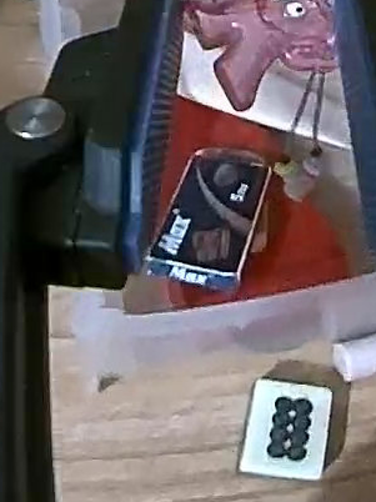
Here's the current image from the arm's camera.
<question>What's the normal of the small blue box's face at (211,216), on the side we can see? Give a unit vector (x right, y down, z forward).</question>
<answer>x=-0.03, y=-0.59, z=-0.81</answer>
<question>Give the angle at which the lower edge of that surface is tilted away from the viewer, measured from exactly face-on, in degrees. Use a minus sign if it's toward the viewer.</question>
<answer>-39</answer>
